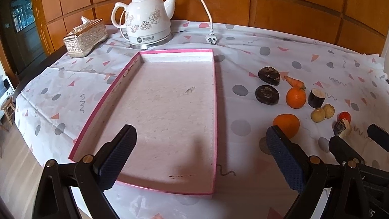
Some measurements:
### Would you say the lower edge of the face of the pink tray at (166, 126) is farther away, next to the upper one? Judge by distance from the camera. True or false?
false

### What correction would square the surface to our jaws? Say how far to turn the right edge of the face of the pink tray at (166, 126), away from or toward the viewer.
turn it away from the viewer by 2°

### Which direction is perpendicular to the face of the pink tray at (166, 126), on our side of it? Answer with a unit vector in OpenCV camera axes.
(-0.06, -0.68, -0.73)

